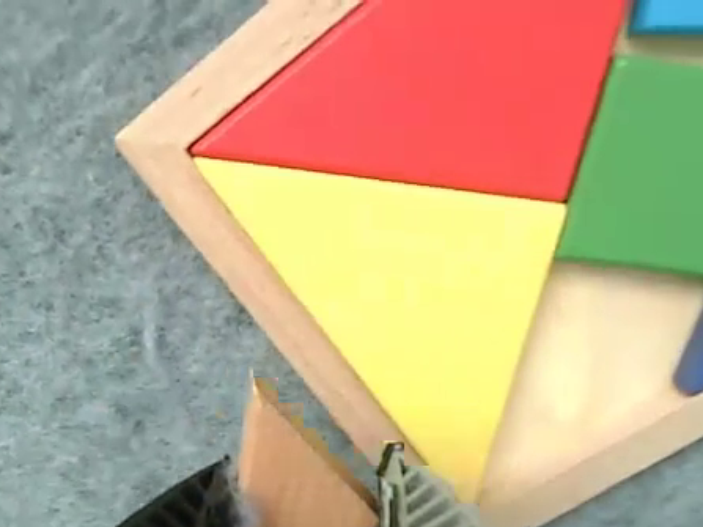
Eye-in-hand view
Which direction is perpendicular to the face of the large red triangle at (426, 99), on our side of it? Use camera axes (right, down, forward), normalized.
[0.07, 0.27, -0.96]

